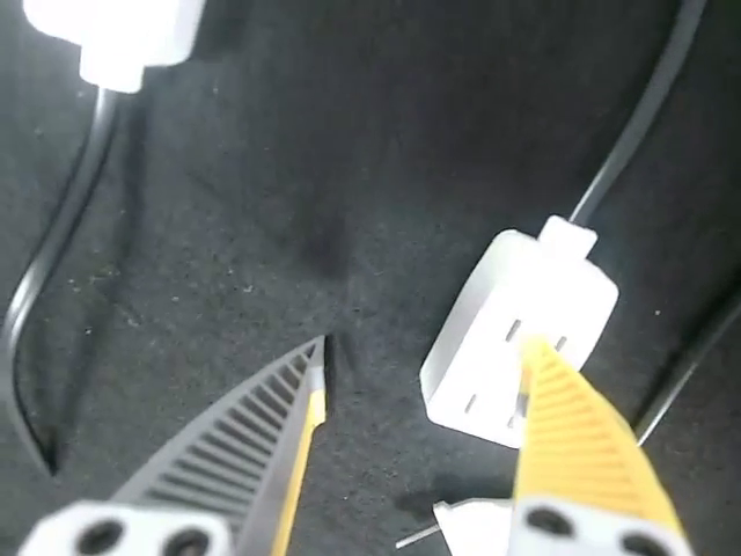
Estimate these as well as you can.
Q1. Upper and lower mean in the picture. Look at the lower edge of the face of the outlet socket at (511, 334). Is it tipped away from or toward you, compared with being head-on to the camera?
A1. Away.

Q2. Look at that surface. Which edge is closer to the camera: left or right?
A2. Left.

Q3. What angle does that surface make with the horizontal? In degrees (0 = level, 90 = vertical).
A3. 9 deg.

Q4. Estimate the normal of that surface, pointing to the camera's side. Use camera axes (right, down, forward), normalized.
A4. (0.12, 0.32, -0.94)

